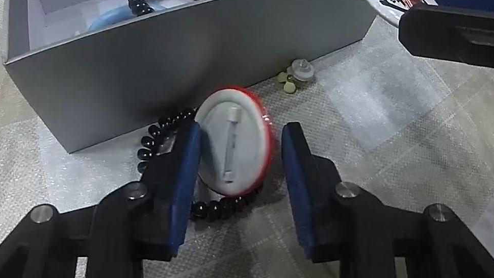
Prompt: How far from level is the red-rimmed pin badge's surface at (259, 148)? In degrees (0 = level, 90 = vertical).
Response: 28 deg.

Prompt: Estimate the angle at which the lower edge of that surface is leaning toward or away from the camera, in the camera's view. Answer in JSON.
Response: {"direction": "toward", "degrees": 3}

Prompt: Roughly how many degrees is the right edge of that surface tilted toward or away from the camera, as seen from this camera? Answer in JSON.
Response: {"direction": "toward", "degrees": 7}

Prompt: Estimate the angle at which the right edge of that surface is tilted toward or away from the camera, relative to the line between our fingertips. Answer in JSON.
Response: {"direction": "toward", "degrees": 12}

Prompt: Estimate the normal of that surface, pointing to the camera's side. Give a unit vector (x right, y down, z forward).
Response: x=-0.17, y=-0.07, z=-0.98

